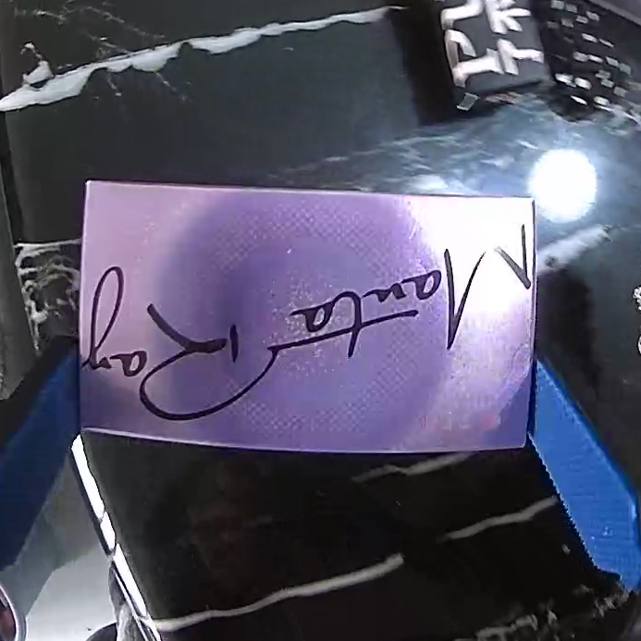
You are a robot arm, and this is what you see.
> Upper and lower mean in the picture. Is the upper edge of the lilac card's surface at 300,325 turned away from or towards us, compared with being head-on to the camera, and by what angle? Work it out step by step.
Normal (right, down, forward): [0.02, 0.06, -1.00]
Result: Towards us by 4 degrees.
